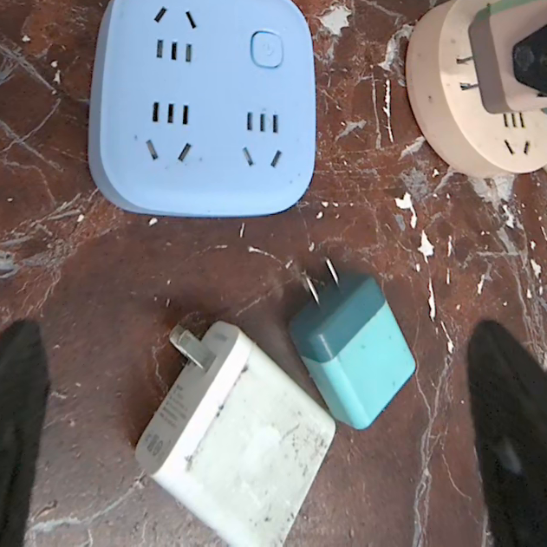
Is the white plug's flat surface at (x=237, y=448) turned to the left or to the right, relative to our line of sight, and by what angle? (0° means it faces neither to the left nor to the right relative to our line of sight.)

right by 25°

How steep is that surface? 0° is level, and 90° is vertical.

0°

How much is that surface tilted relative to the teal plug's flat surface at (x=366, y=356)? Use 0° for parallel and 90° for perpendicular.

3°

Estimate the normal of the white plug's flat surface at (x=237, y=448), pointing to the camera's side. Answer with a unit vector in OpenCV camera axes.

(0.45, 0.05, -0.89)

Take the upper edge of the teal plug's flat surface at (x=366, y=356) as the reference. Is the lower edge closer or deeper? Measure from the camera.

deeper

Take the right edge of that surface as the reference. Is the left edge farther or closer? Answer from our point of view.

closer

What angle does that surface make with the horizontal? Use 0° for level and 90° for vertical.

3°

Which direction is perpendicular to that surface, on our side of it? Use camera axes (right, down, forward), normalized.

(0.48, 0.09, -0.87)

